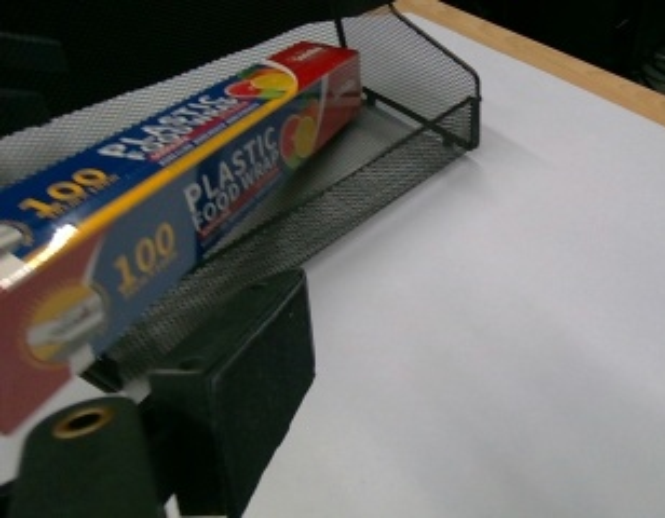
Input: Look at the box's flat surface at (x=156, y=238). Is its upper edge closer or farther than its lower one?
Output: closer
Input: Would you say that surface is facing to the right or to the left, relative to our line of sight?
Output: to the right
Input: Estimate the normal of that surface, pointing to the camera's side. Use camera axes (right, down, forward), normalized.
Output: (0.89, 0.21, -0.40)
